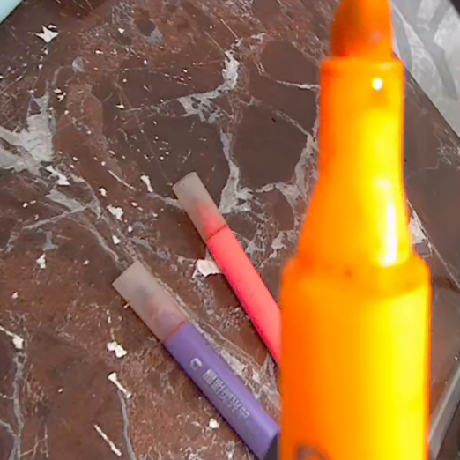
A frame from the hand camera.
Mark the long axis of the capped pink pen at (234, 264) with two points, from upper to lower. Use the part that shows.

(182, 177) and (287, 353)

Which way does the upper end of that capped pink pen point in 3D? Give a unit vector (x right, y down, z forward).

(-0.54, -0.82, 0.18)

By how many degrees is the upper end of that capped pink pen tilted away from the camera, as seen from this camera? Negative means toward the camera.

8

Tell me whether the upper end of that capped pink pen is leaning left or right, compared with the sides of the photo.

Left.

